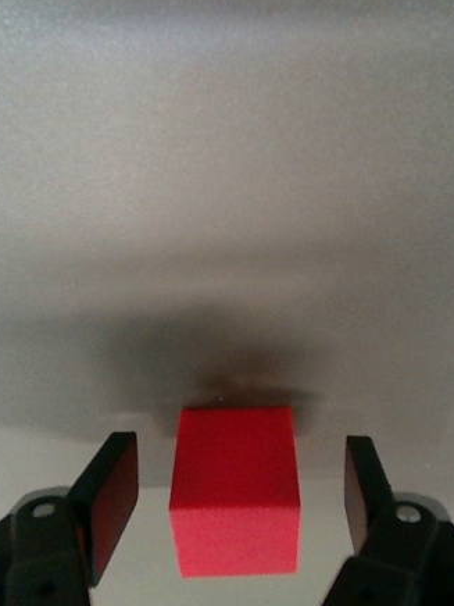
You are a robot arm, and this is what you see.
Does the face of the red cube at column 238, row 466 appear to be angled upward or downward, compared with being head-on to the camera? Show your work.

Normal (right, down, forward): (-0.06, -0.75, -0.65)
Result: up

